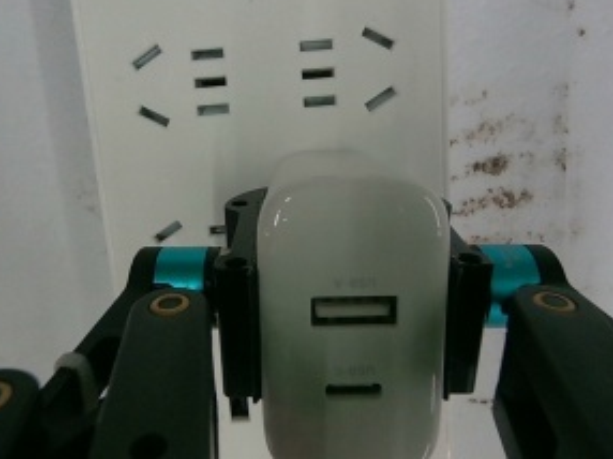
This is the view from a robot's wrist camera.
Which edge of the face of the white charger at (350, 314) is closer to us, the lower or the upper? Upper.
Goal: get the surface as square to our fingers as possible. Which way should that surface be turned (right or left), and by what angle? Turn it right by 1°.
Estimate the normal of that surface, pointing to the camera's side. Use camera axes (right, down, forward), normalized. [0.03, 0.27, -0.96]
